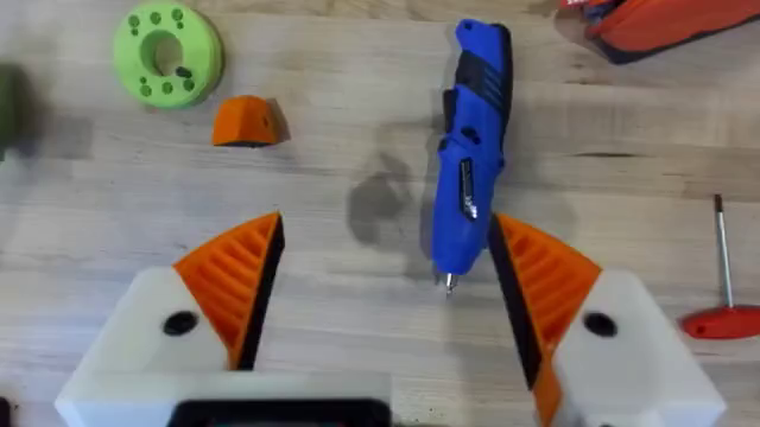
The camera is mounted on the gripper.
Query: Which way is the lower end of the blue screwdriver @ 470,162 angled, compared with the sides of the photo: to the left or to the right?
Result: to the left
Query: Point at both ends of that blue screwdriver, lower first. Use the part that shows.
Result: 449,293 and 492,20
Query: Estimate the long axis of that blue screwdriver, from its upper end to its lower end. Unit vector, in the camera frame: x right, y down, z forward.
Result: x=-0.14, y=0.99, z=0.10
